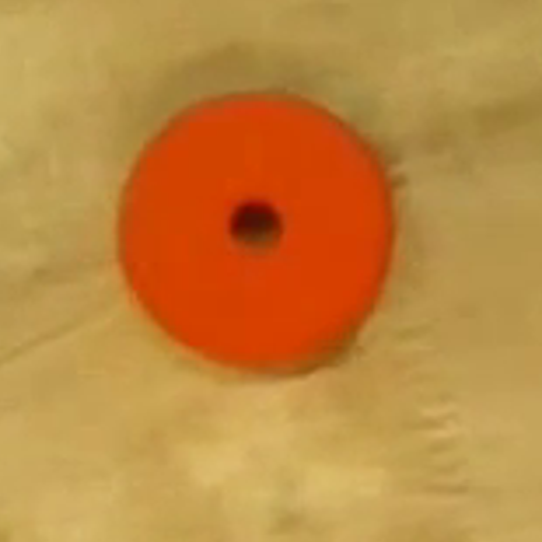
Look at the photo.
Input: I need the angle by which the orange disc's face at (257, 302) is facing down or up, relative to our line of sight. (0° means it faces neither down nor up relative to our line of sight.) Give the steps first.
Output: Normal (right, down, forward): (0.04, -0.06, -1.00)
Result: up by 3 degrees
